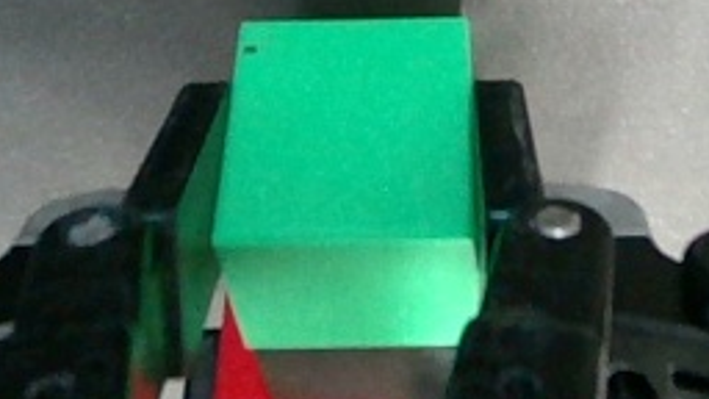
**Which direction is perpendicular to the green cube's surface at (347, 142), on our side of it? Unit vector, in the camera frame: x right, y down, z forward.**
(-0.12, -0.49, -0.86)

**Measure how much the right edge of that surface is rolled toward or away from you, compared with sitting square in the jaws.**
3 degrees toward.

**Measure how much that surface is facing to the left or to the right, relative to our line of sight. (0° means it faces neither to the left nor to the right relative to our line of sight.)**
9 degrees left.

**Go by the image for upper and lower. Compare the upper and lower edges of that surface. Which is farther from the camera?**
Upper.

